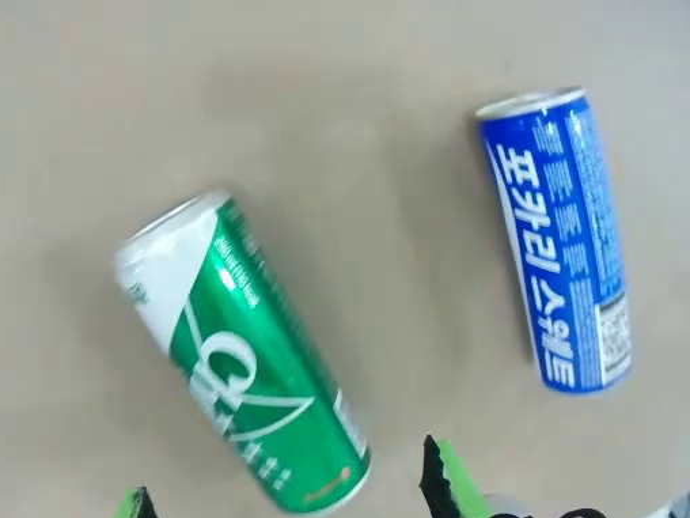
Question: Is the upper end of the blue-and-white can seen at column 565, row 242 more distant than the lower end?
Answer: No

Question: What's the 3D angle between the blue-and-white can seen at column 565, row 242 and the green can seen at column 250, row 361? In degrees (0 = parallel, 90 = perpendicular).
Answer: 4°

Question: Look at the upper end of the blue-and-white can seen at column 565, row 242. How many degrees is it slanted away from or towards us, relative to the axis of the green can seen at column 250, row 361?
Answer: Away by 3°

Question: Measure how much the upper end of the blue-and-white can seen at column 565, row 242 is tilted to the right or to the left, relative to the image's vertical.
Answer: Left by 13°

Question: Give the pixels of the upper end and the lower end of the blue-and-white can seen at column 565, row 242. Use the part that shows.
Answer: column 521, row 94 and column 589, row 394

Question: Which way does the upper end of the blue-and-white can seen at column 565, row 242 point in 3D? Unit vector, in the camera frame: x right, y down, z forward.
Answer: x=-0.36, y=-0.90, z=-0.24

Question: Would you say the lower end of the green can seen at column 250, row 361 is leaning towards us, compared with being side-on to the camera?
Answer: No

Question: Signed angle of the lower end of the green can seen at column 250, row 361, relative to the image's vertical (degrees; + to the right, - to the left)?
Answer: 31

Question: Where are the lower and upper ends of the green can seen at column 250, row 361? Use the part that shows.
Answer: column 337, row 507 and column 164, row 214

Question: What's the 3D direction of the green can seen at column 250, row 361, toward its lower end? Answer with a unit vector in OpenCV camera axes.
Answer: x=0.42, y=0.87, z=0.27

